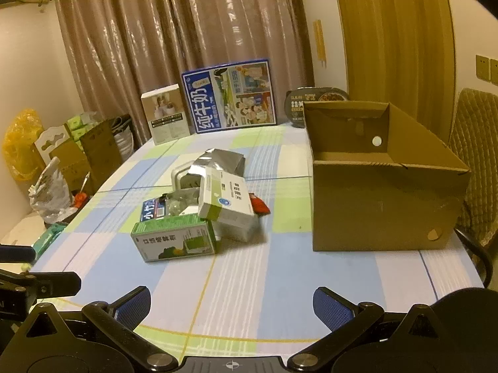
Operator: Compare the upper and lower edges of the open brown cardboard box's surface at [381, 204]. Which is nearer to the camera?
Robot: the upper edge
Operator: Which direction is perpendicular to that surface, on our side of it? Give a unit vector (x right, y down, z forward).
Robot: (-0.17, 0.51, -0.85)
